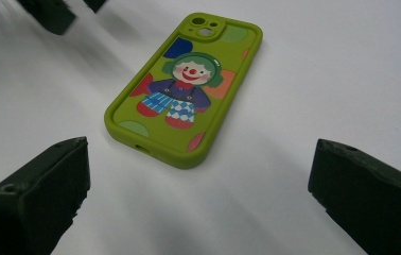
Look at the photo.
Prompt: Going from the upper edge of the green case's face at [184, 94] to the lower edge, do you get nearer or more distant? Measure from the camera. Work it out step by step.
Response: Normal (right, down, forward): [0.02, -0.57, -0.82]
Result: Nearer

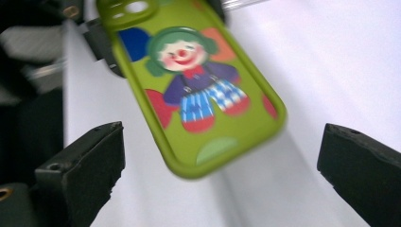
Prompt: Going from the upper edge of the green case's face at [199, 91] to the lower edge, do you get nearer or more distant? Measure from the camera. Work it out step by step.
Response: Normal (right, down, forward): [0.01, -0.41, -0.91]
Result: Nearer

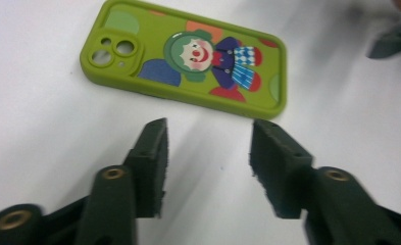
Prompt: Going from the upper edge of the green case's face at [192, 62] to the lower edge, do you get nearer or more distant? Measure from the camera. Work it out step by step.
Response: Normal (right, down, forward): [0.20, -0.35, -0.91]
Result: Nearer

